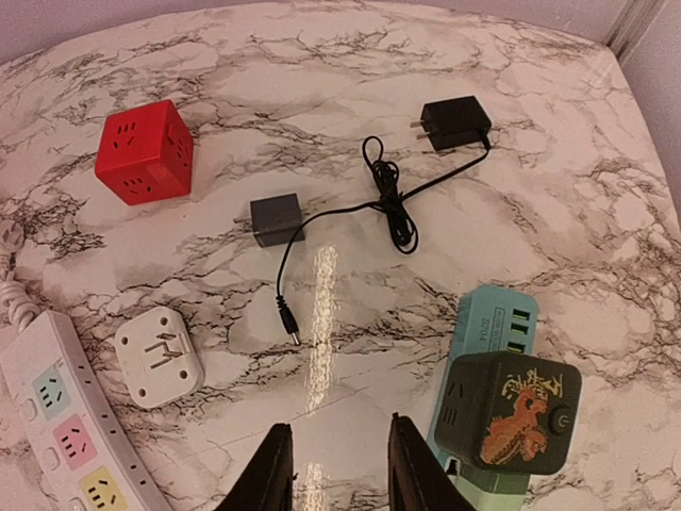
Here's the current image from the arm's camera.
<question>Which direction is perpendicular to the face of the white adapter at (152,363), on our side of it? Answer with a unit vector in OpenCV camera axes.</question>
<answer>(0.00, -0.32, -0.95)</answer>
